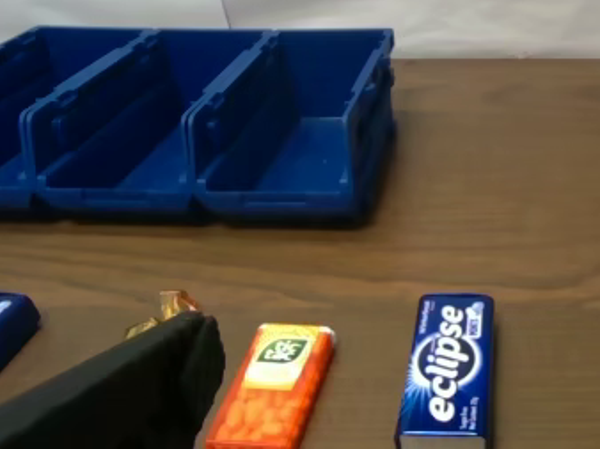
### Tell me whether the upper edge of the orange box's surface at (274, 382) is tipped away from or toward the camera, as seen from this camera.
Away from the camera.

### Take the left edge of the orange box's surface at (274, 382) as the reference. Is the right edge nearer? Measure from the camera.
Yes.

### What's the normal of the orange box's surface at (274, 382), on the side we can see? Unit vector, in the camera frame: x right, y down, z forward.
x=-0.20, y=-0.75, z=-0.63

